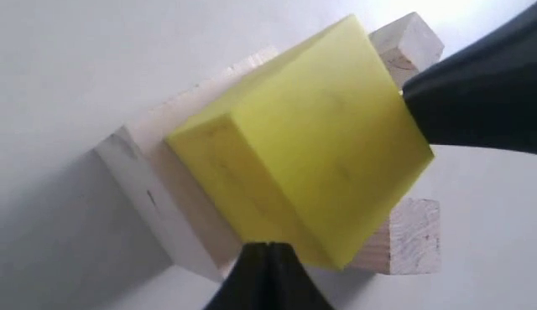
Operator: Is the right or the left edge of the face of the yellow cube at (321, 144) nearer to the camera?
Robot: left
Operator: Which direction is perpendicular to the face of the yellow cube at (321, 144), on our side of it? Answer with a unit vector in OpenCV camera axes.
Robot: x=0.50, y=-0.11, z=-0.86
